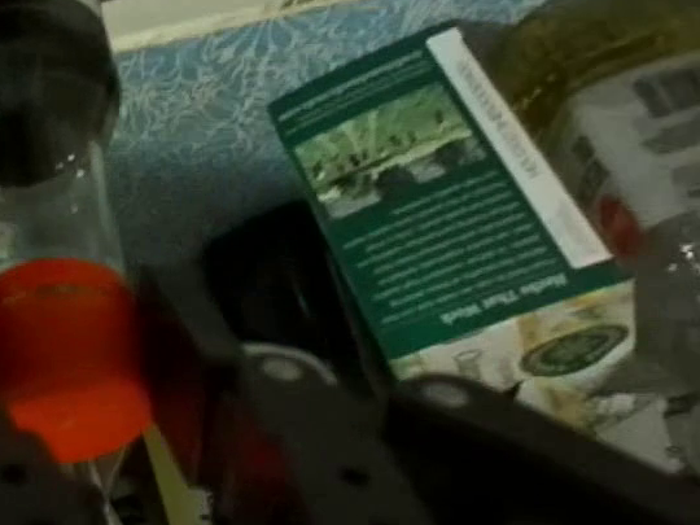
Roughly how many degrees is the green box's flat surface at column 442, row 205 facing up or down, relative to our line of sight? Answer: up by 26 deg
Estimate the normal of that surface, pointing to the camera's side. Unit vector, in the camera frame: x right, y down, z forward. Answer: [-0.19, -0.39, -0.90]
